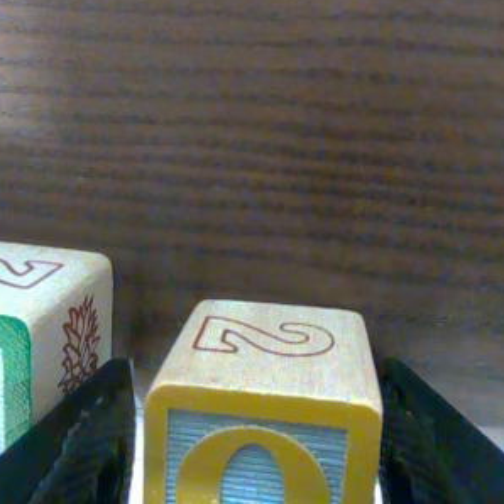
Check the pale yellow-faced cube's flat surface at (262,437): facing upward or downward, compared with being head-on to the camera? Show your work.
Normal (right, down, forward): x=-0.08, y=0.25, z=-0.96
Result: Down.
